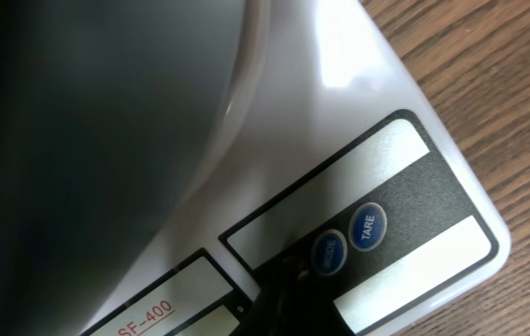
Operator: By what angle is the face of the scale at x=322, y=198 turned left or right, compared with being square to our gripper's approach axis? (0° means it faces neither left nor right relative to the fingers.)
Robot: left by 1°
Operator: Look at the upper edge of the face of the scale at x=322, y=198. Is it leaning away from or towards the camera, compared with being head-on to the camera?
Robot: towards the camera
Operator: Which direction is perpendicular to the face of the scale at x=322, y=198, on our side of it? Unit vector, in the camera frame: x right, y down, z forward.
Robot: (-0.13, 0.22, -0.97)
